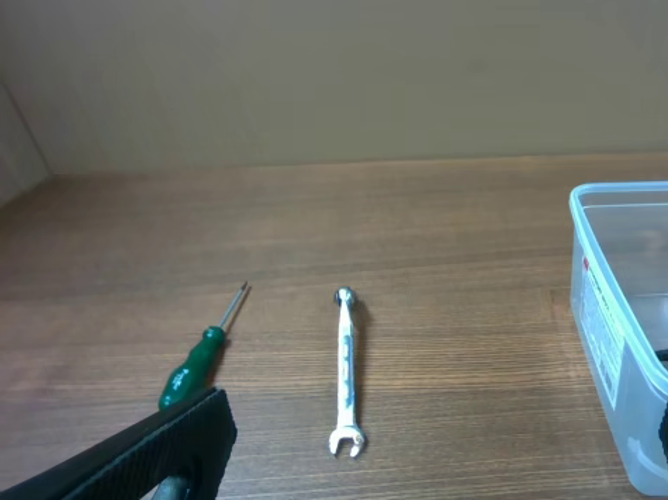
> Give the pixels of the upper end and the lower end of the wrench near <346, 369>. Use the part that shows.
<345, 287> and <347, 458>
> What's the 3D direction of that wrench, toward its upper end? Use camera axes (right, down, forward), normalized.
[0.02, -0.69, 0.73]
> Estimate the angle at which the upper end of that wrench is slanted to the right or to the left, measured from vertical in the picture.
0°
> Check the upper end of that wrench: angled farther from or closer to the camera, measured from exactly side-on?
farther
